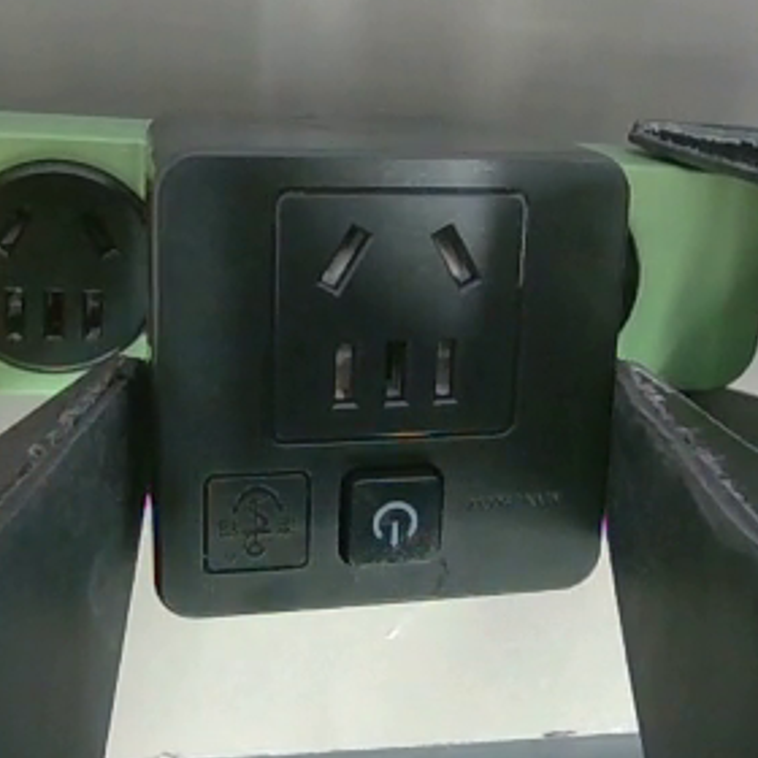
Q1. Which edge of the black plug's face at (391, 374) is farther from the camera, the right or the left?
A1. right

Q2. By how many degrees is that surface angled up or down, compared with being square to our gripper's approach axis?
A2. up by 37°

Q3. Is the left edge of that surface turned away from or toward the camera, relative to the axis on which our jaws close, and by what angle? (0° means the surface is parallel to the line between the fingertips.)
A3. toward by 13°

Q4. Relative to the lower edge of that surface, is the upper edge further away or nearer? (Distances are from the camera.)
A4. nearer

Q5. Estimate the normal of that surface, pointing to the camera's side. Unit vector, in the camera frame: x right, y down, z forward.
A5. (0.21, 0.32, -0.92)

